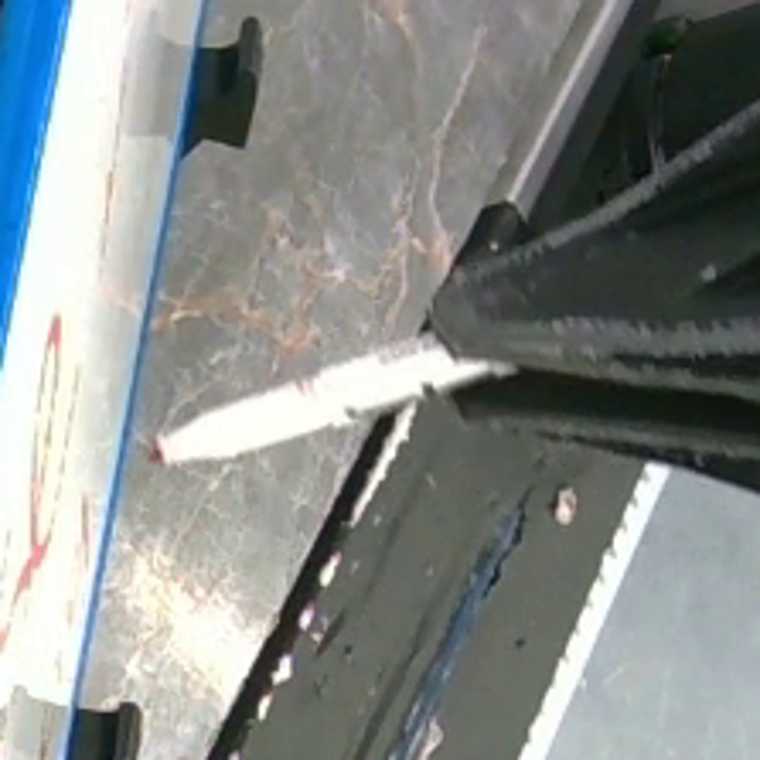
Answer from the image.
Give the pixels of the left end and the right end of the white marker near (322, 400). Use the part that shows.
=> (154, 455) and (502, 342)
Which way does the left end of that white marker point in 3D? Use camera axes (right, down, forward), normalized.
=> (-0.96, 0.28, 0.07)
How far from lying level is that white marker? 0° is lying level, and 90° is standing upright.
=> 58°.
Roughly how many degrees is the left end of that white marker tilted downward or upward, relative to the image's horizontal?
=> 18° downward.
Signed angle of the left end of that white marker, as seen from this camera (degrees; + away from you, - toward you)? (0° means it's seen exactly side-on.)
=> 6
